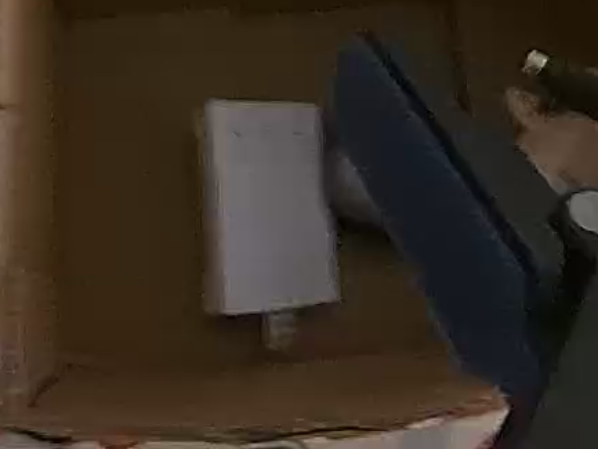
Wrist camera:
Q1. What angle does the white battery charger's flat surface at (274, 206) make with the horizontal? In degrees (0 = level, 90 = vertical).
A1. 15°

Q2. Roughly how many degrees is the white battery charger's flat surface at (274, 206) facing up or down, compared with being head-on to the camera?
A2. 9° up

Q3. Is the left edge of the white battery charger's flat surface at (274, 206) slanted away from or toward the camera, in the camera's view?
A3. toward the camera

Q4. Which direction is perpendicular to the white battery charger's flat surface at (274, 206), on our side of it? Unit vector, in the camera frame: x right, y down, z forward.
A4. (0.43, -0.13, -0.89)

